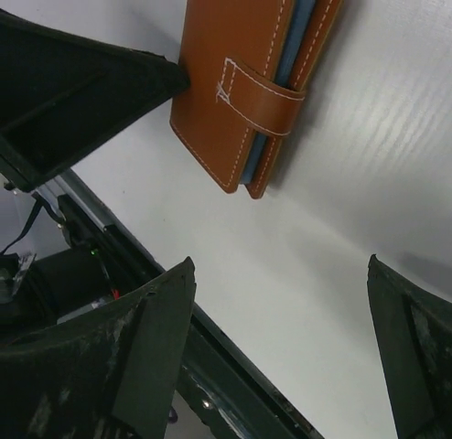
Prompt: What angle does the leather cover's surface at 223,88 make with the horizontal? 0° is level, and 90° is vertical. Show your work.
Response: Normal (right, down, forward): (-0.82, 0.25, -0.51)
Up: (-0.75, 0.33, -0.57)
Result: 7 deg.

